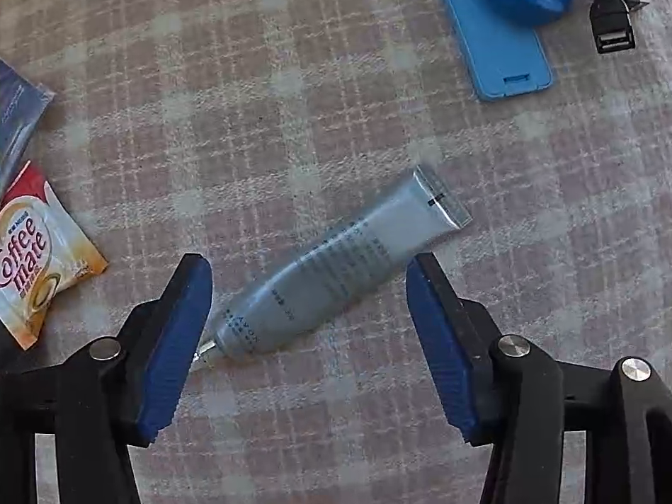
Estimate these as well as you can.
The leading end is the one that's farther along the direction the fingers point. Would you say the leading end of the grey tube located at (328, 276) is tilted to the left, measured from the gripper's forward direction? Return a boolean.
False
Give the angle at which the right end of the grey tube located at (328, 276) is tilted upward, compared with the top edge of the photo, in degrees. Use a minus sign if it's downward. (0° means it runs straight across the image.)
35
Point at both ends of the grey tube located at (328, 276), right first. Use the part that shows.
(449, 186) and (202, 357)
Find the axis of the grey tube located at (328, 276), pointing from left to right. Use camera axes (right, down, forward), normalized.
(0.81, -0.58, 0.04)
